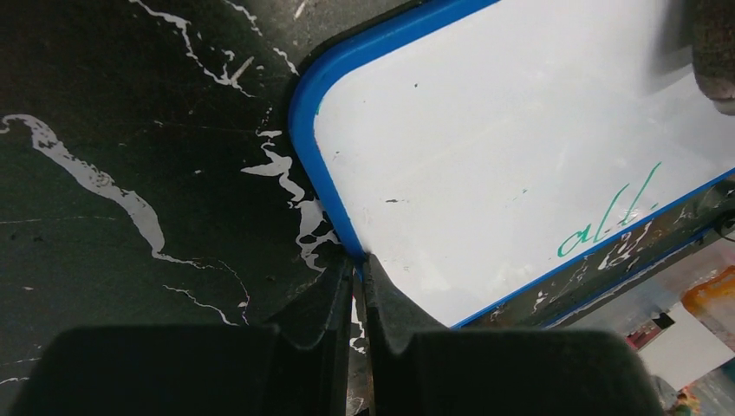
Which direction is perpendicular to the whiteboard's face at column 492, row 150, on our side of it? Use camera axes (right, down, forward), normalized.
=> x=0.41, y=0.66, z=-0.63
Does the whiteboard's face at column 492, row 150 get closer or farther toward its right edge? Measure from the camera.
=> farther
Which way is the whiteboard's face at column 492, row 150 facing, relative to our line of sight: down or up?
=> down
